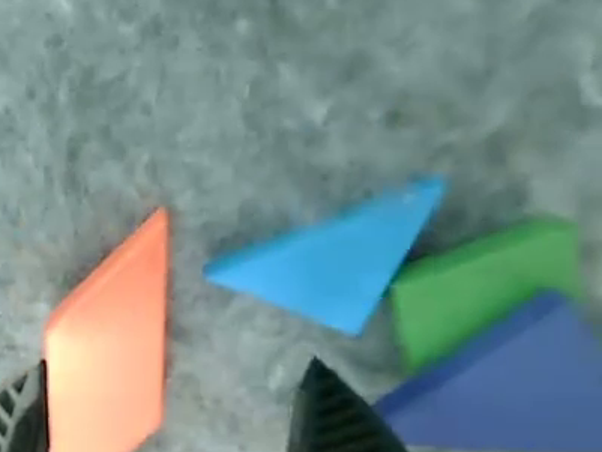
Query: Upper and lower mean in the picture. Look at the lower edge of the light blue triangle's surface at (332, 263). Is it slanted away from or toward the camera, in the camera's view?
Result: away
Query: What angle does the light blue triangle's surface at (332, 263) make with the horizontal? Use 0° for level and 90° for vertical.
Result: 4°
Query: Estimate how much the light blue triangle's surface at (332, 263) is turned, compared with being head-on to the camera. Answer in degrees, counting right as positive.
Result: 13
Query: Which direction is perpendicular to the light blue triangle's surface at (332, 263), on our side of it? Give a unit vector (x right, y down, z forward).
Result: [0.17, 0.21, -0.96]
